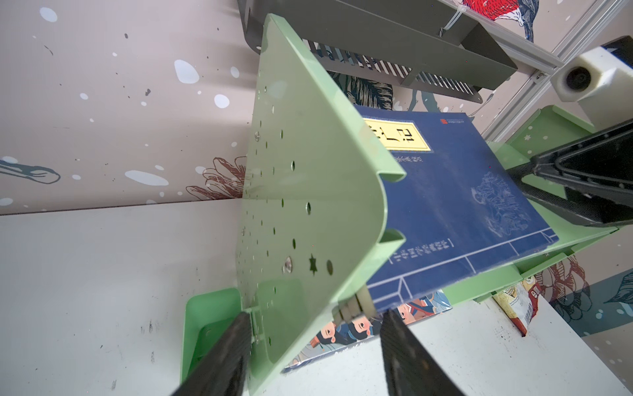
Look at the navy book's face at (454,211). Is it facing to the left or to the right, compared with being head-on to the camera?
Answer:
right
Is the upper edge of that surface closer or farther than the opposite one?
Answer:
farther
